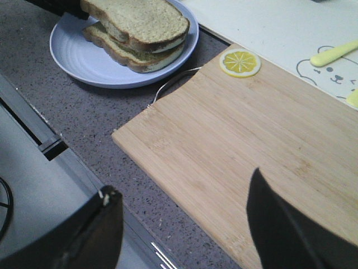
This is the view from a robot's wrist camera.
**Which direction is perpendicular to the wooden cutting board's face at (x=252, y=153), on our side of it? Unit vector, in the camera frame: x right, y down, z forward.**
x=-0.01, y=-0.56, z=-0.83

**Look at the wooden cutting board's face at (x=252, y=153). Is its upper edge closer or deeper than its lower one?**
deeper

